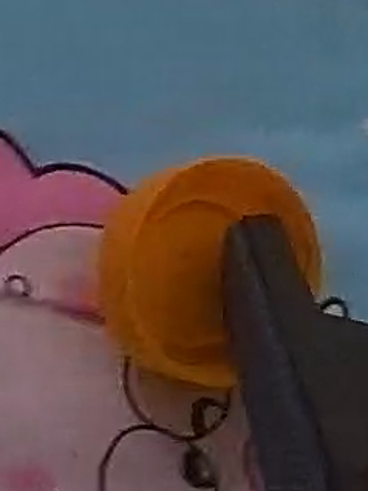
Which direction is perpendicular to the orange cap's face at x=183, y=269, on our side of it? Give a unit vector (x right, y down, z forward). (0.38, 0.04, -0.93)
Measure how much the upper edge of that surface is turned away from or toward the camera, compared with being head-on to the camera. Toward by 4°.
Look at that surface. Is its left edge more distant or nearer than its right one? Nearer.
